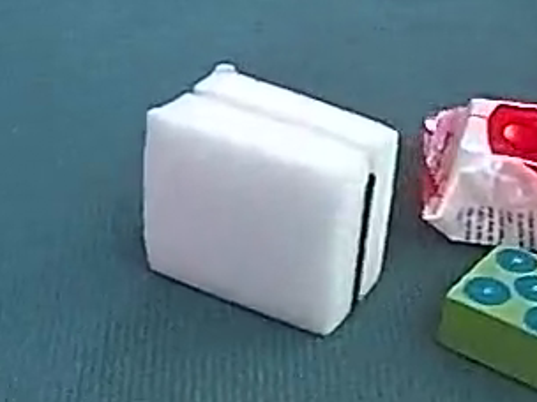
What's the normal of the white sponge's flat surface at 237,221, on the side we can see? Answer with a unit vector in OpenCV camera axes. (-0.51, 0.42, -0.75)
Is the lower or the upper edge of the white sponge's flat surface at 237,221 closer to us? Upper.
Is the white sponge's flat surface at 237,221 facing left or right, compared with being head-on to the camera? Left.
